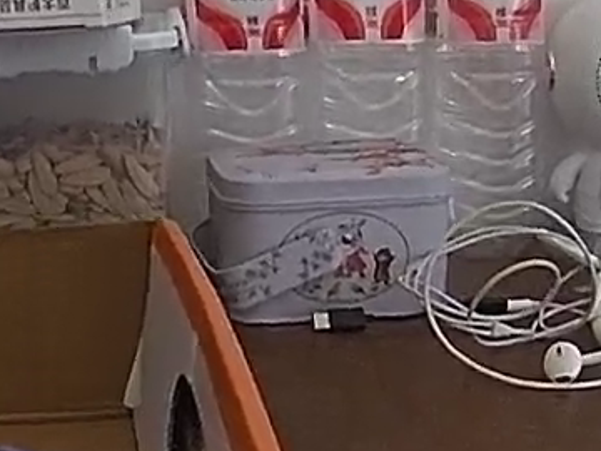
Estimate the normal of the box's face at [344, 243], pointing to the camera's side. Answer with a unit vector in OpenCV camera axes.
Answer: x=0.22, y=0.10, z=-0.97
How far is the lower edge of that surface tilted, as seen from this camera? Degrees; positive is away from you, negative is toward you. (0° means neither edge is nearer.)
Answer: 7
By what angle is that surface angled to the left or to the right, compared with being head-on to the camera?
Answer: 15° right
